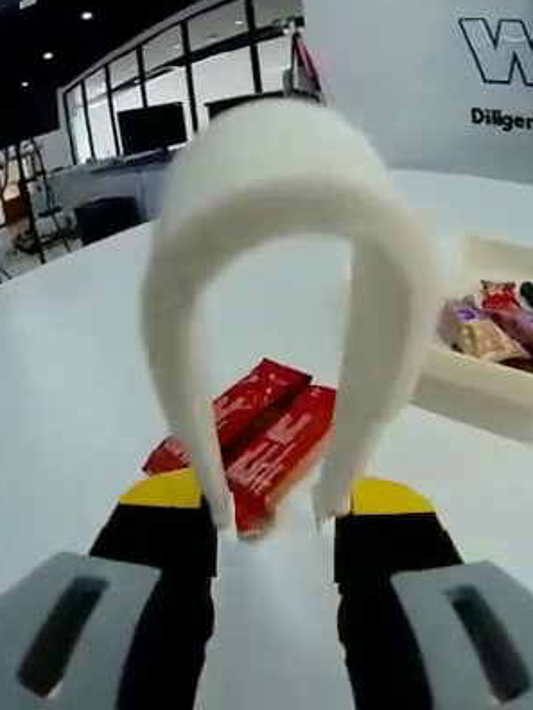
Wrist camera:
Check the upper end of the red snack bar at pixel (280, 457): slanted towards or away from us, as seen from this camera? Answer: Away from us
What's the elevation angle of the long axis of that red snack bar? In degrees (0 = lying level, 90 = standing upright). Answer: 2°
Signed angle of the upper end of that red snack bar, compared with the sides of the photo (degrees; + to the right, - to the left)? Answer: 35
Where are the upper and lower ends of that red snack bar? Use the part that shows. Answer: (328, 386) and (229, 527)
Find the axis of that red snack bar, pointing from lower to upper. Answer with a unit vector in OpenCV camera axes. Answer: [0.52, -0.58, 0.63]
